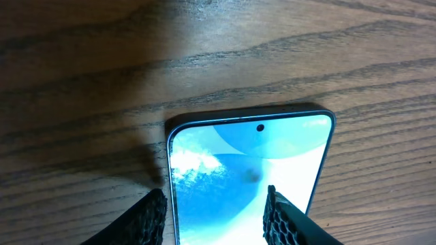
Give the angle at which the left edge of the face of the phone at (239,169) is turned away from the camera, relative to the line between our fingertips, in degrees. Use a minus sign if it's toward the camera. -14
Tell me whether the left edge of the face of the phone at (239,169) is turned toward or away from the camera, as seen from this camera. Toward
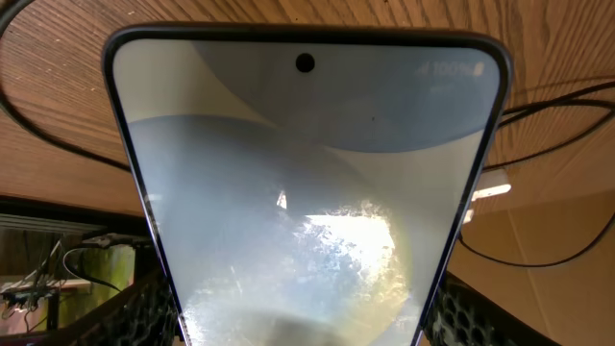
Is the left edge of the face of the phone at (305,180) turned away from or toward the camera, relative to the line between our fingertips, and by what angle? Away by 2°
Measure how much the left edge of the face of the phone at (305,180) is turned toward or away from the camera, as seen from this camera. Away by 3°
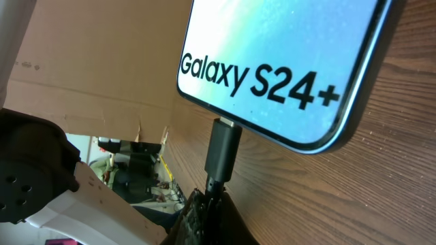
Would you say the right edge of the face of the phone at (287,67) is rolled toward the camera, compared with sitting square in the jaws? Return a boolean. True
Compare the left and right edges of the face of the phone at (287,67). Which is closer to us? Right
